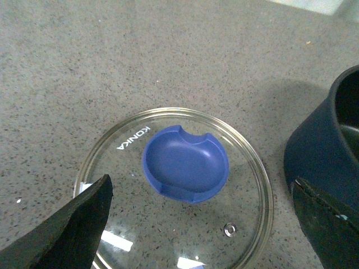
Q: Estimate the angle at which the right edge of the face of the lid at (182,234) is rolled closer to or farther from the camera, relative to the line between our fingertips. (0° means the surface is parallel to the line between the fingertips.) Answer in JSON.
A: {"direction": "farther", "degrees": 5}
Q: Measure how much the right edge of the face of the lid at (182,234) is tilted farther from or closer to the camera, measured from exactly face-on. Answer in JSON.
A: {"direction": "farther", "degrees": 7}
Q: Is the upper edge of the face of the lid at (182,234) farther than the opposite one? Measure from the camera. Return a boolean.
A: true
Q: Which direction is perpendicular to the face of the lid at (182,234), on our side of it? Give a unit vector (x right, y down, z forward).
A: x=0.12, y=-0.56, z=-0.82
